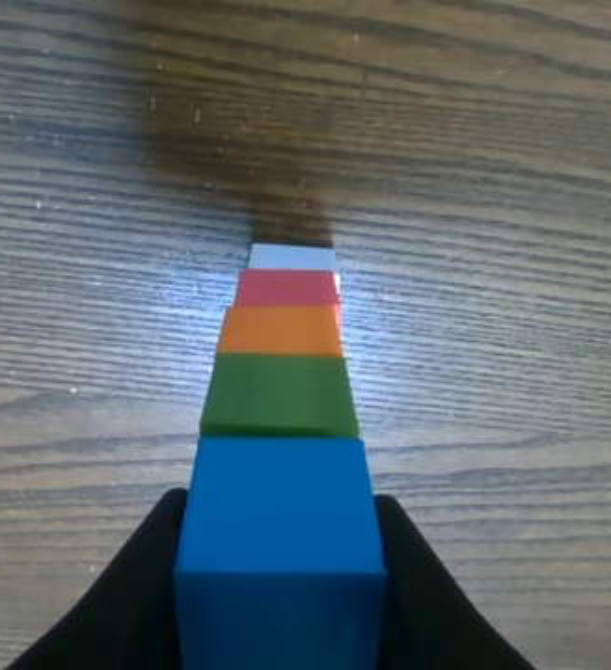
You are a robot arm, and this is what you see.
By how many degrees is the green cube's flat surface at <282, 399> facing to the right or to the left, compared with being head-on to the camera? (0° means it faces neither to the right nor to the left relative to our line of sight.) 1 degree left
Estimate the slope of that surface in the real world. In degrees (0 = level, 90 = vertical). 86 degrees
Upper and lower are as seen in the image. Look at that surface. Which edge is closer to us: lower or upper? Lower
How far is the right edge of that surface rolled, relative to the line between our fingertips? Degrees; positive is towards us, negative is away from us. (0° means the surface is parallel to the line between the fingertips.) 2
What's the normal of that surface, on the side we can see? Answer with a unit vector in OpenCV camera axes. [0.01, -0.89, -0.46]
